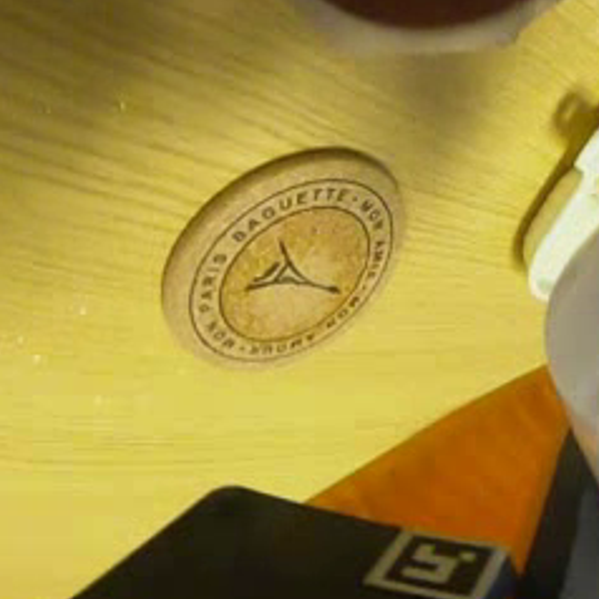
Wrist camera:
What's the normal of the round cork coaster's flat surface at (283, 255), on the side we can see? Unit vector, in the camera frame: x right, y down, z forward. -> x=0.59, y=0.53, z=-0.61
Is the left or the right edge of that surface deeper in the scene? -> Right
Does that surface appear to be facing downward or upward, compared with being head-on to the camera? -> Down
